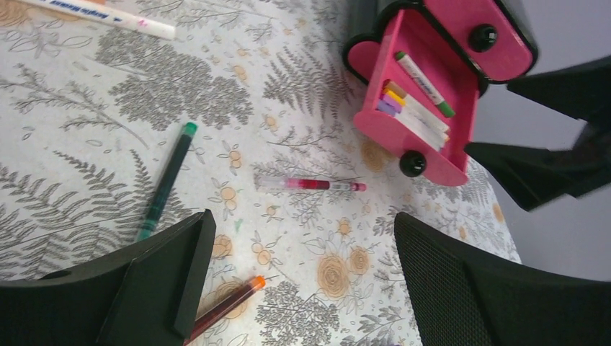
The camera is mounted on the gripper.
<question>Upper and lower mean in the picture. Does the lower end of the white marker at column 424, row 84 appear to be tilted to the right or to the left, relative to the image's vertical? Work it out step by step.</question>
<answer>Ends: lower column 452, row 116; upper column 397, row 51
Result: right</answer>
